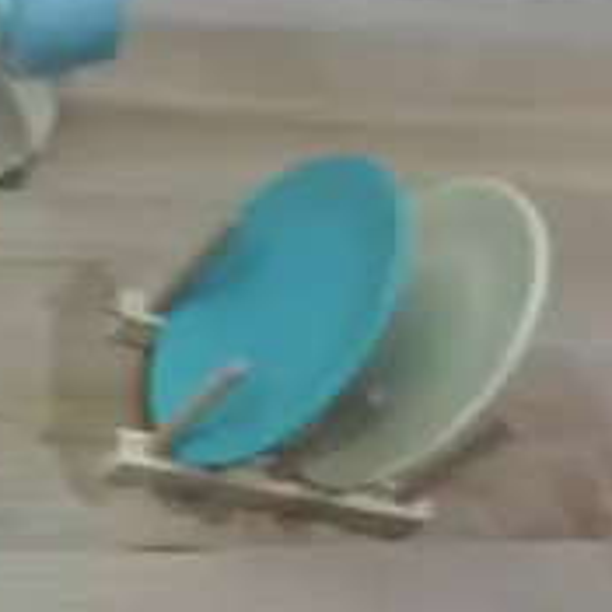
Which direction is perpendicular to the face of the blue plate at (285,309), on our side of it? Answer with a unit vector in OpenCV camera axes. (-0.70, -0.39, -0.59)
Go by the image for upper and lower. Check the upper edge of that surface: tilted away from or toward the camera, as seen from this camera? away
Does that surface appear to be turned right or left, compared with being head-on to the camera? left
